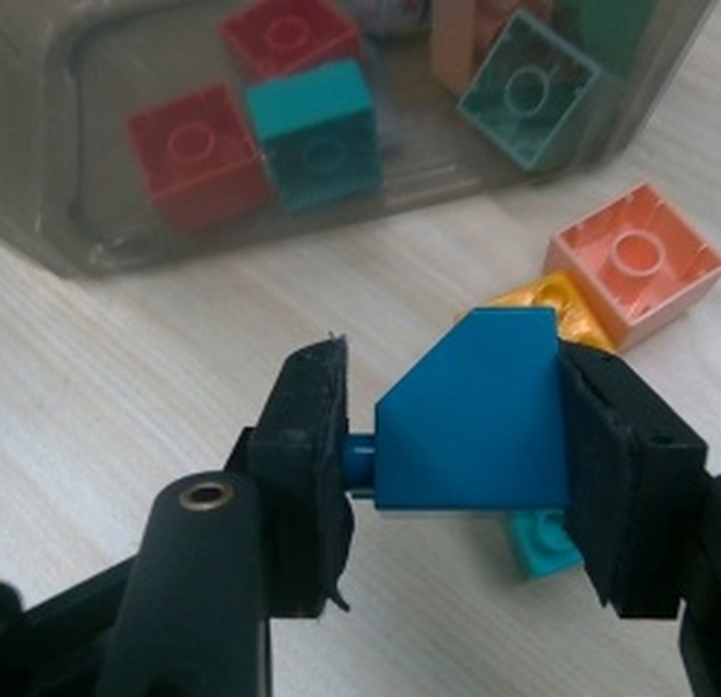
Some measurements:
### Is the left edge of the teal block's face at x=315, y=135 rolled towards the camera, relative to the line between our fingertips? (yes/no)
yes

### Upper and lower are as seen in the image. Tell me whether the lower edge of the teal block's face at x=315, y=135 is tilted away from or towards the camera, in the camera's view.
away

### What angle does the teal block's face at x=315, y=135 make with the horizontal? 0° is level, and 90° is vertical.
84°

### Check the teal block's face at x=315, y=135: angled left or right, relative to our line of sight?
right

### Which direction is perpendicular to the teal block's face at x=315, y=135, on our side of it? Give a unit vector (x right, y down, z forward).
[0.28, 0.91, -0.31]

